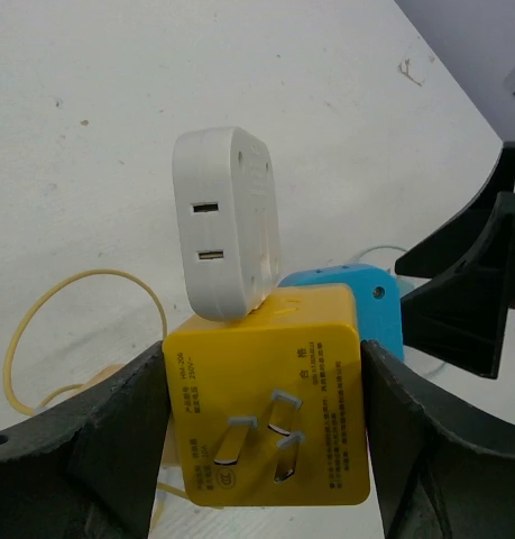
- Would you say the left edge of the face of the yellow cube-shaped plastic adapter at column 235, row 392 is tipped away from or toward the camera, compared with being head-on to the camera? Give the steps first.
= Normal (right, down, forward): (-0.17, 0.11, -0.98)
Result: away
